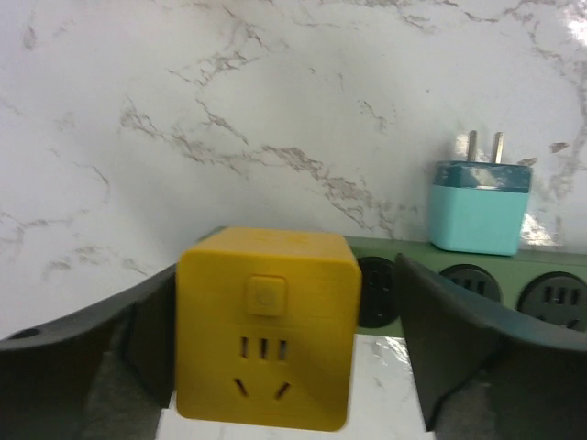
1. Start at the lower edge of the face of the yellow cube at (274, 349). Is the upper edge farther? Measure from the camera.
No
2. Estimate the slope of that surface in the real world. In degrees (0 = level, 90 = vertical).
3 degrees
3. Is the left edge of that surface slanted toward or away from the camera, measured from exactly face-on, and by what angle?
6 degrees away
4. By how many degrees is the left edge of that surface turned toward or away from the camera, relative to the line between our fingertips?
1 degree away
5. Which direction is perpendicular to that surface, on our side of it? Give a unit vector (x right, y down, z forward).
(-0.04, 0.15, -0.99)
